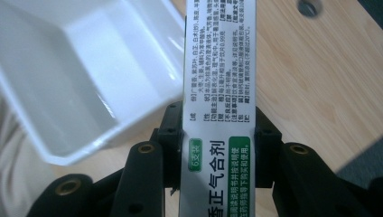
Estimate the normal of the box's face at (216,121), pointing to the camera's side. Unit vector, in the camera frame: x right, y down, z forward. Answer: [0.00, -0.10, -0.99]
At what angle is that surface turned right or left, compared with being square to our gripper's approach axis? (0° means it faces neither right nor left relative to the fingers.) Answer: 0°
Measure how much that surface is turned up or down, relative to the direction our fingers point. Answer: 23° up
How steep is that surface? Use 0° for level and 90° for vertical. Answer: 4°
